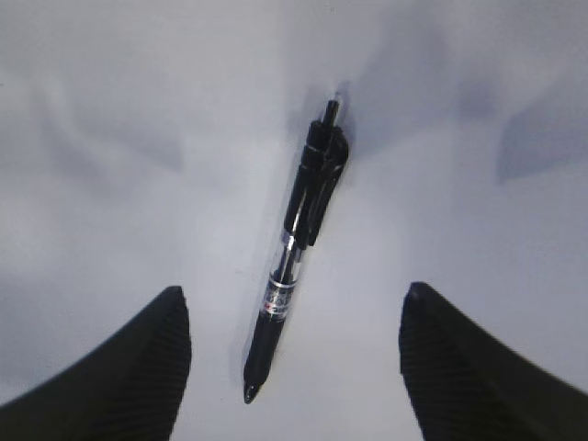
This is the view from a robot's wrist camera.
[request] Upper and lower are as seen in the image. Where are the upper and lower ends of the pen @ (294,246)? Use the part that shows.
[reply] (342,101) and (243,402)
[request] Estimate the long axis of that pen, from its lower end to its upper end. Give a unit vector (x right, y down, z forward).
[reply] [0.27, -0.85, -0.44]
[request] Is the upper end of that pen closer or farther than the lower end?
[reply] Closer.
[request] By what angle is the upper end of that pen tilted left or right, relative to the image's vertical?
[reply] 18° right.
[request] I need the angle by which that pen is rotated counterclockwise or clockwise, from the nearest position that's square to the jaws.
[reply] 15° clockwise.
